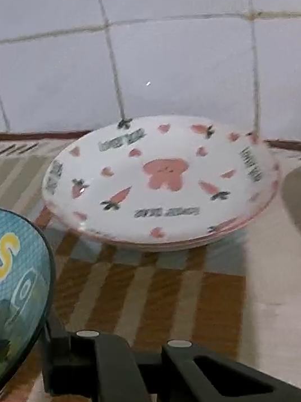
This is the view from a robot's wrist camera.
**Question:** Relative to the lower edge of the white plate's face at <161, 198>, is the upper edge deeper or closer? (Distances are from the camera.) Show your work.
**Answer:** Normal (right, down, forward): x=-0.08, y=-0.80, z=-0.59
Result: deeper

